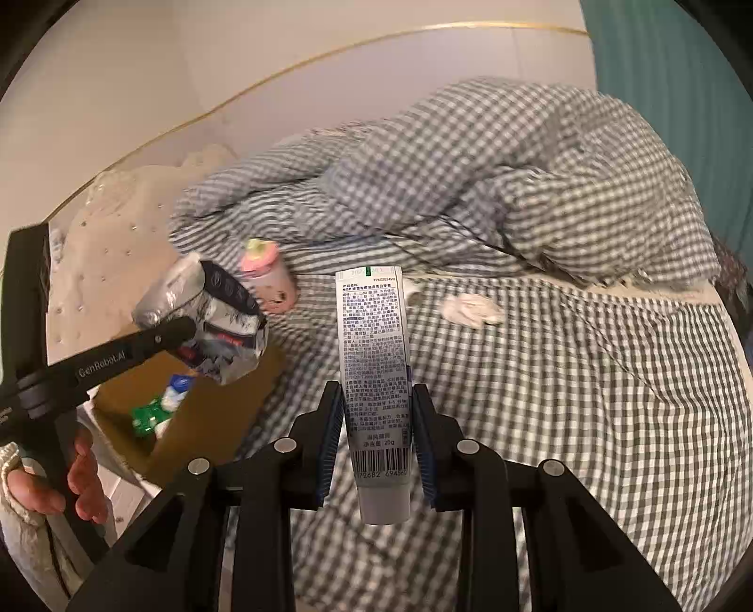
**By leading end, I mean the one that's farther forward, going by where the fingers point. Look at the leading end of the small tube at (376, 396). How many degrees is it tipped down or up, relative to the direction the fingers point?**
Up by 73°

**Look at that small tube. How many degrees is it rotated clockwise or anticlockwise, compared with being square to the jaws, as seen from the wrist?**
Anticlockwise by 4°

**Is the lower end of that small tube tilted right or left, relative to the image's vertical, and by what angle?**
Right by 4°

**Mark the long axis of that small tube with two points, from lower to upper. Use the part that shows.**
(385, 524) and (368, 266)

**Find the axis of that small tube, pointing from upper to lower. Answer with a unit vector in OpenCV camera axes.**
[0.06, 1.00, -0.08]

